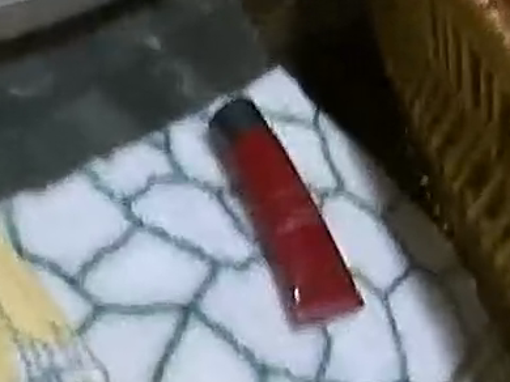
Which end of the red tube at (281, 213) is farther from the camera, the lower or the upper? the upper end
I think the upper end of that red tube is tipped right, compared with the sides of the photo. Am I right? no
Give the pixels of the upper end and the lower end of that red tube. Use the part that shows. (223, 103) and (331, 326)
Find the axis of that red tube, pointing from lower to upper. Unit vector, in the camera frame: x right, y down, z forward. x=-0.45, y=-0.83, z=0.33
